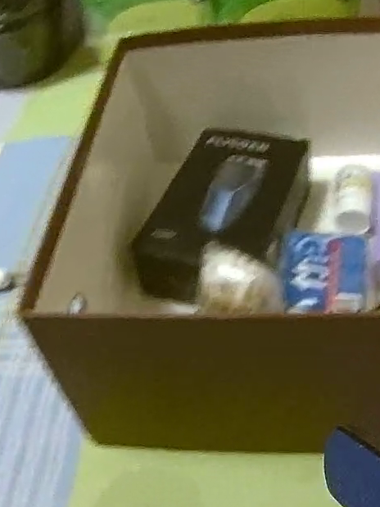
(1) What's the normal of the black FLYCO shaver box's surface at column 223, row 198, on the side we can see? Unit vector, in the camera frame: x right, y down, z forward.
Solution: (-0.13, -0.68, -0.73)
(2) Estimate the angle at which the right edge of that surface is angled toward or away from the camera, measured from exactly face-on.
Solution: Toward by 8°
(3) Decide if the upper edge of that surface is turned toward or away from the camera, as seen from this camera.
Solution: Away
